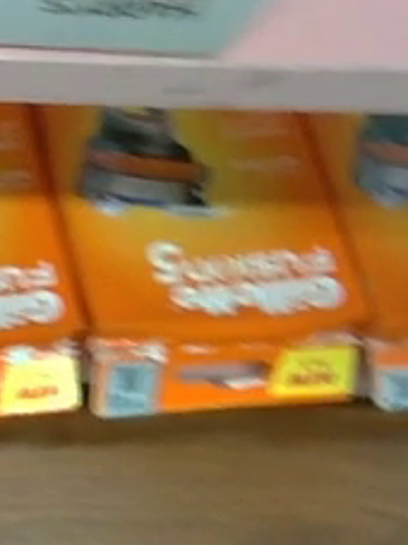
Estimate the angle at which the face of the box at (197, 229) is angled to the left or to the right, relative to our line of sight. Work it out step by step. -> Normal (right, down, forward): (0.42, -0.45, -0.79)
Result: 28° right.
